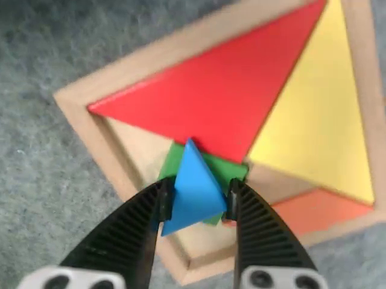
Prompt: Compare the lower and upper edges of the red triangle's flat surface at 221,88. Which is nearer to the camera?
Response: the upper edge

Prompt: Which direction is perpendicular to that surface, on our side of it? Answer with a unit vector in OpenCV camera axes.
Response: (0.05, 0.42, -0.90)

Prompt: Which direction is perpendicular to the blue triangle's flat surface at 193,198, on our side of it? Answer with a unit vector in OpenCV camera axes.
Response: (-0.15, 0.28, -0.95)

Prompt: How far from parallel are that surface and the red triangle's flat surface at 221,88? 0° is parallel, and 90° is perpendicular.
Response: 14 degrees

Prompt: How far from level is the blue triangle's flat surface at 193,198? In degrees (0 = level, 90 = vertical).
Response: 15 degrees

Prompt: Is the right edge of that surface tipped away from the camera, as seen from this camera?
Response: no

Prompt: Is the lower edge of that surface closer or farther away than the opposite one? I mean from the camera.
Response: farther away

